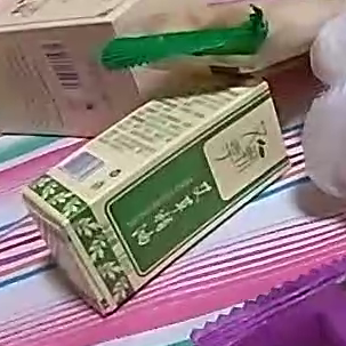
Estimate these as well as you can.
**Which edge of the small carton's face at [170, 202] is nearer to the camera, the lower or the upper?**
upper

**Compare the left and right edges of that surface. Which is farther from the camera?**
right

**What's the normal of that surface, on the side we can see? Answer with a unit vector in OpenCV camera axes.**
(0.52, 0.26, -0.81)

